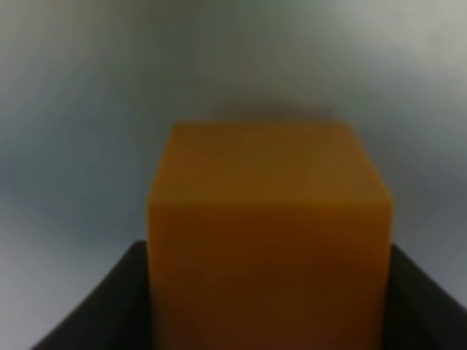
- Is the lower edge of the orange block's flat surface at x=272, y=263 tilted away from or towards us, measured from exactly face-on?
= away
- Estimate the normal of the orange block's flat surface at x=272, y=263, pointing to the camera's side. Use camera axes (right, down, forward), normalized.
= x=0.03, y=0.34, z=-0.94
